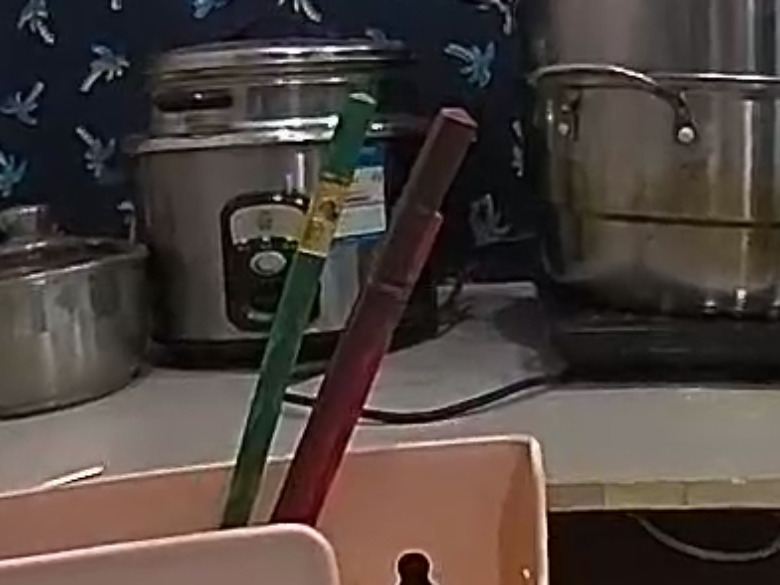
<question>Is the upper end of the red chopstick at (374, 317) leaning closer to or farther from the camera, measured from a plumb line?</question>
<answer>closer to the camera</answer>
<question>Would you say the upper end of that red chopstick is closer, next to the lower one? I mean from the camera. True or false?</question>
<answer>true</answer>
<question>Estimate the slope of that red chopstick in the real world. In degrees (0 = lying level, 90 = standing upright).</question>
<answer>62°</answer>
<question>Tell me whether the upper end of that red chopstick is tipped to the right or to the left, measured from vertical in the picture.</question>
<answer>to the right</answer>
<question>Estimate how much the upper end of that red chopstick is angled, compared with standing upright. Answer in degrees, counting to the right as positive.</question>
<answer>25</answer>
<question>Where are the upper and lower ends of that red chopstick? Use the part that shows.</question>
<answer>(463, 109) and (292, 529)</answer>
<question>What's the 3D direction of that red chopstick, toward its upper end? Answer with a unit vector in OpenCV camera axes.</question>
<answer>[0.34, -0.88, -0.34]</answer>
